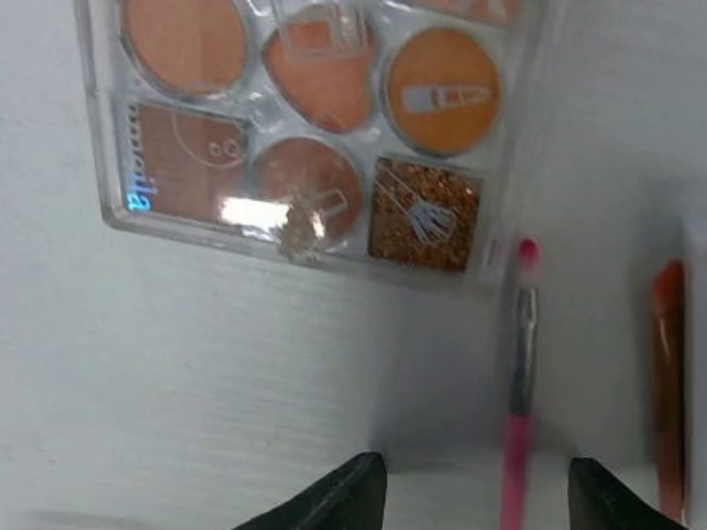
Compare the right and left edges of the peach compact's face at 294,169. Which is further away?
left
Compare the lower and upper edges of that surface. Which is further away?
lower
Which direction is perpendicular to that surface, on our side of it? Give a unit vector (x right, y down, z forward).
(-0.20, 0.42, -0.89)
